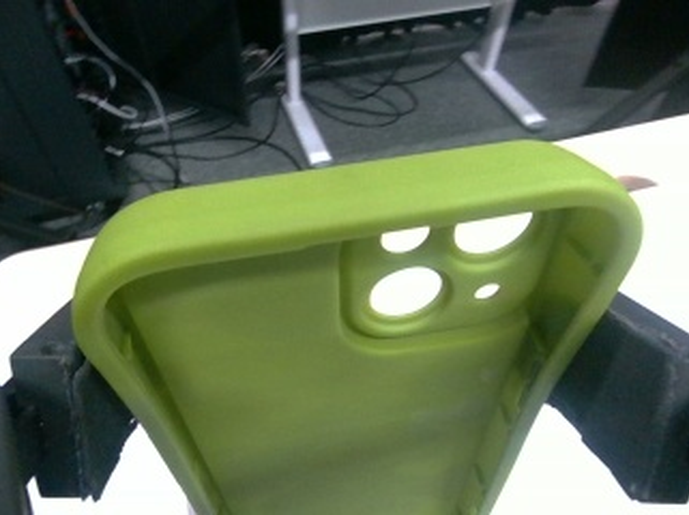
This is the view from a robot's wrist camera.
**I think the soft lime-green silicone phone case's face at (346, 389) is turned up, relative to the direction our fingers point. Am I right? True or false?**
false

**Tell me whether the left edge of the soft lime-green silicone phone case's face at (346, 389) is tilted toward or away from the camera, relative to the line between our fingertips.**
toward

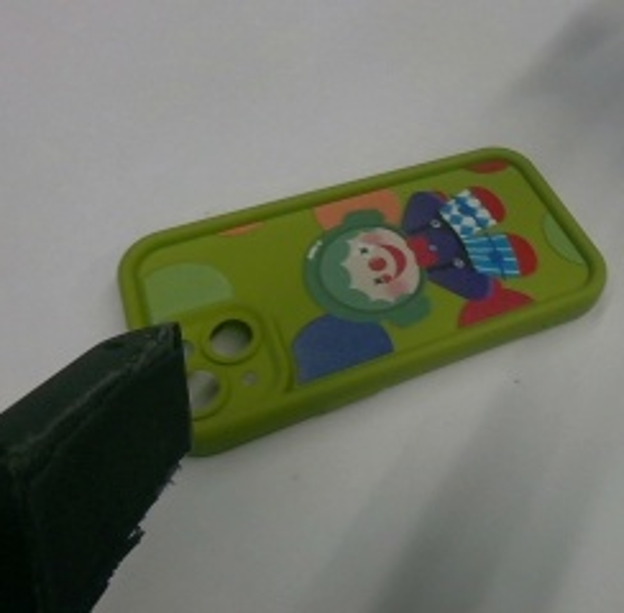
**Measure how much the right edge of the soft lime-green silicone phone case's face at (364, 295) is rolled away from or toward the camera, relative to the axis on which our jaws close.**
4° away

